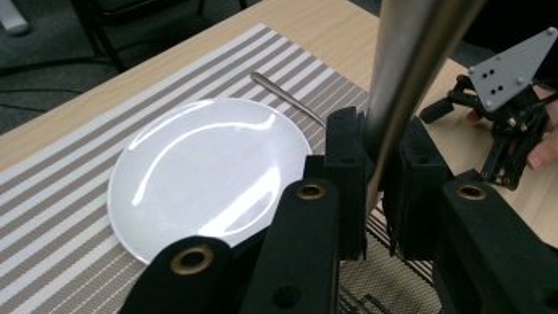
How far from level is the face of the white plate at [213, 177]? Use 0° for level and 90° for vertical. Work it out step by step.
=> Normal (right, down, forward): [-0.05, -0.51, -0.86]
Up: [-0.07, -0.54, -0.84]
Result: 2°
